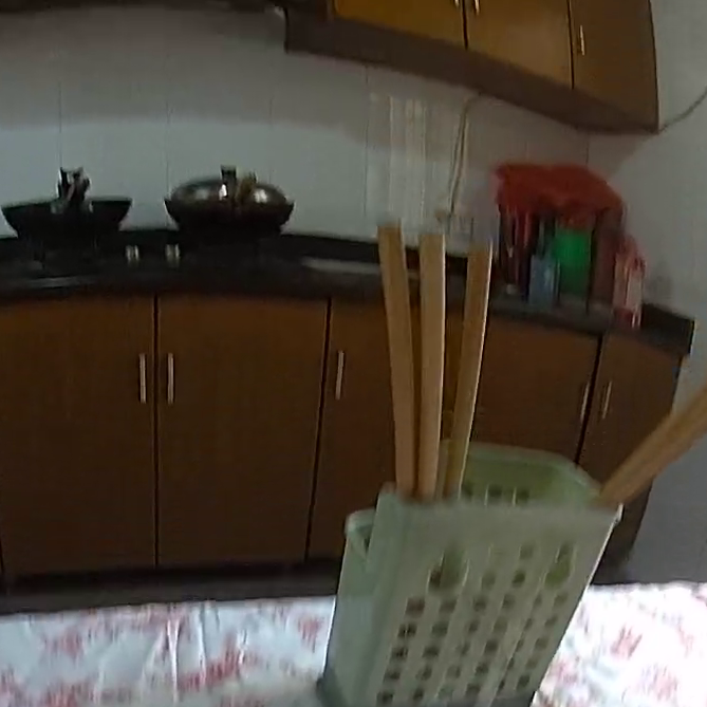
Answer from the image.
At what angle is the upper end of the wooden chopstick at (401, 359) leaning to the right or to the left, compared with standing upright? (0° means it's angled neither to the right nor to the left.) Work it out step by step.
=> Ends: upper (389, 224); lower (405, 496)
Axis, lower to upper (right, down, forward): (-0.08, -0.81, -0.57)
Up: (0.13, -0.97, -0.18)
Result: 10 degrees left.
